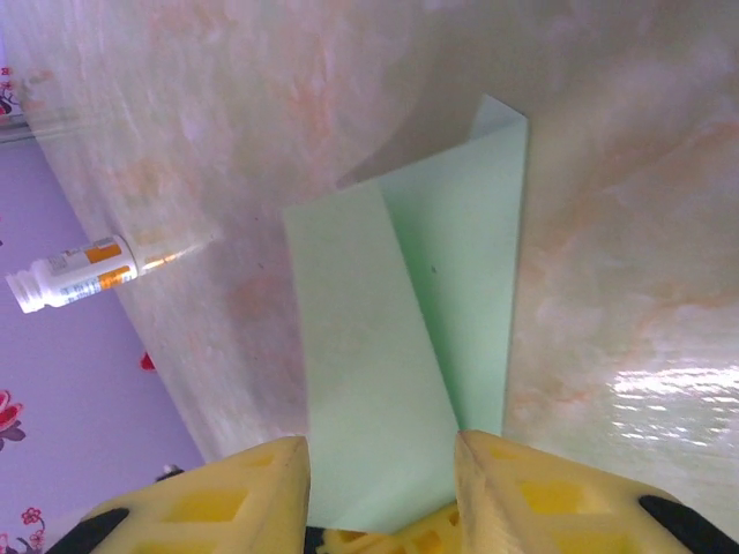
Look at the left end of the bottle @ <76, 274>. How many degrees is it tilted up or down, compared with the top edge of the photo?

Down by 20 degrees.

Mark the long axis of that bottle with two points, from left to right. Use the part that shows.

<15, 296> and <131, 254>

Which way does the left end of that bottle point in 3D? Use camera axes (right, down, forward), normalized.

(-0.72, 0.40, -0.56)

